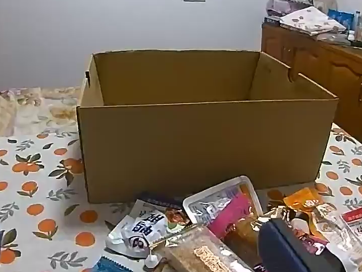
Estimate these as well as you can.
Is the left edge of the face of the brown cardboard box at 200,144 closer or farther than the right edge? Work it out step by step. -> Normal (right, down, forward): (0.20, 0.51, -0.84)
Result: Closer.
